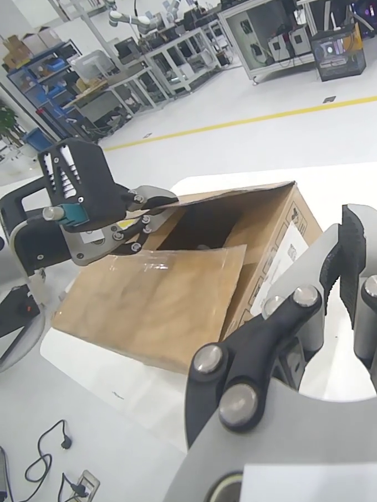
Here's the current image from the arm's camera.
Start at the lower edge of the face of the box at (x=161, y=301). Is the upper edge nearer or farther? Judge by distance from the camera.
farther
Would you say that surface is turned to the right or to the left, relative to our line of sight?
to the left
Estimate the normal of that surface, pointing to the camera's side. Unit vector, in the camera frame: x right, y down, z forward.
x=-0.69, y=-0.46, z=-0.56
